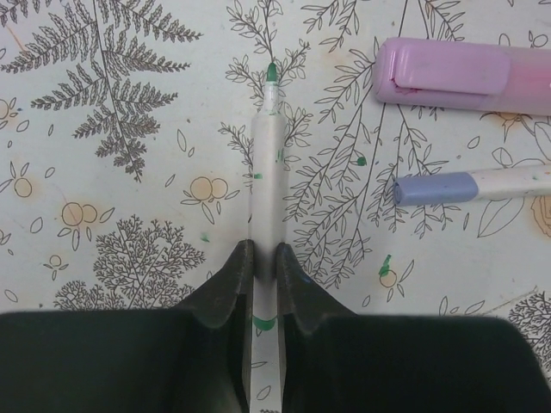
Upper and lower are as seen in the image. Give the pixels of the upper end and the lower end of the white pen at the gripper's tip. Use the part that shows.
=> (270, 63) and (263, 329)
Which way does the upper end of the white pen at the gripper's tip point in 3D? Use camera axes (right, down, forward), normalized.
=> x=0.03, y=-0.99, z=-0.11
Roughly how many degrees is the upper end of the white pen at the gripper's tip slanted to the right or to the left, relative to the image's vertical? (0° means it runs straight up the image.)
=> Right by 2°.
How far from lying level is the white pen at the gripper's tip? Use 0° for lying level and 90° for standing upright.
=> 5°.
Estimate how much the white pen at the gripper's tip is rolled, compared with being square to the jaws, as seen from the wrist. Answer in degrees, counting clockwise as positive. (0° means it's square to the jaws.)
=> 2
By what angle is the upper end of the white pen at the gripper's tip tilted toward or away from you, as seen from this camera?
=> Toward by 5°.
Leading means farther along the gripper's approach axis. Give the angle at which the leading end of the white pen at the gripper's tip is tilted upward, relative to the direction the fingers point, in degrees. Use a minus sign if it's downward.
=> 46
